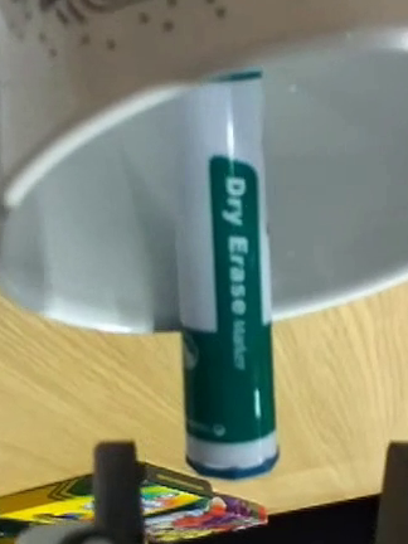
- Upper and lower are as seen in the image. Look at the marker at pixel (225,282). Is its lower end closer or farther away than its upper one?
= Farther away
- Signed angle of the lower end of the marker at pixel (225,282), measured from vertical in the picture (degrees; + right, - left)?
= 0
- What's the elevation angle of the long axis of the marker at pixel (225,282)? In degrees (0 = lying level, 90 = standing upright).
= 54 degrees
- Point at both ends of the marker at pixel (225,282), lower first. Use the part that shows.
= (226,479) and (225,74)
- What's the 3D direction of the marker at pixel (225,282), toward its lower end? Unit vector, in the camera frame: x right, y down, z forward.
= x=0.02, y=0.98, z=0.21
